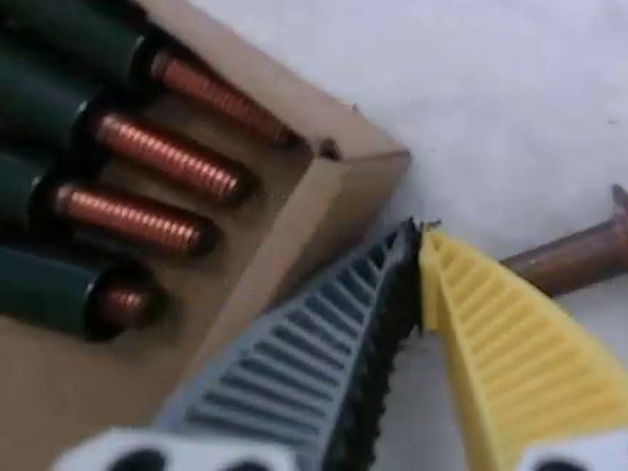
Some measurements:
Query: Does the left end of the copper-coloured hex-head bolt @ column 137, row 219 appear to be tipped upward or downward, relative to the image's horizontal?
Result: up
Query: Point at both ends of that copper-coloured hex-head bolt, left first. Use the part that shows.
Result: column 52, row 193 and column 214, row 243
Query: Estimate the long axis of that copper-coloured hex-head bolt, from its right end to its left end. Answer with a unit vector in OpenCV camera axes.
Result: x=-0.95, y=-0.32, z=0.02
